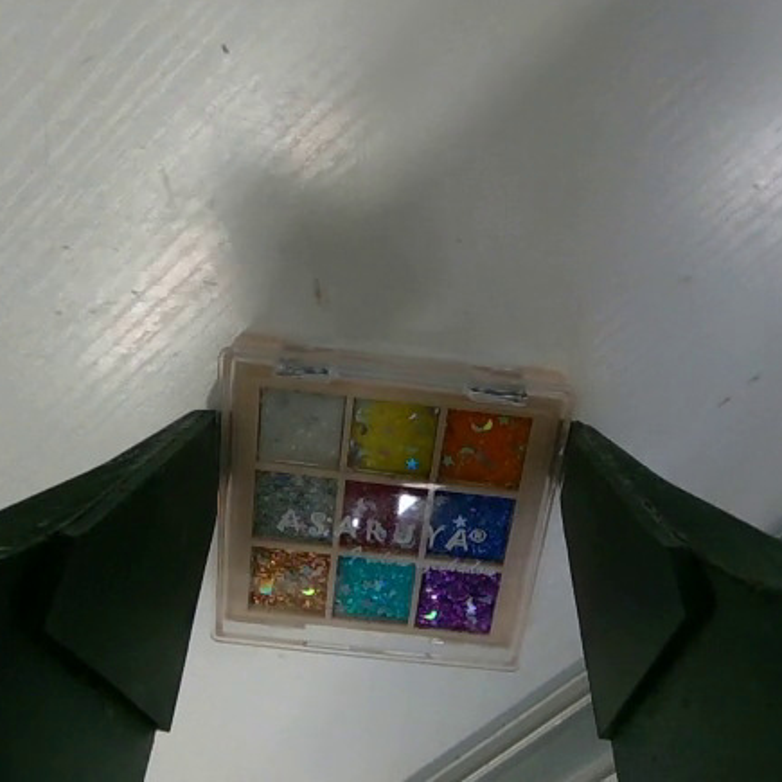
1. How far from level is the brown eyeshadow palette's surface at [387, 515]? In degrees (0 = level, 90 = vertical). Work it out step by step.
Normal (right, down, forward): (-0.03, 0.36, -0.93)
Up: (-0.03, 0.38, -0.93)
Result: 1°.
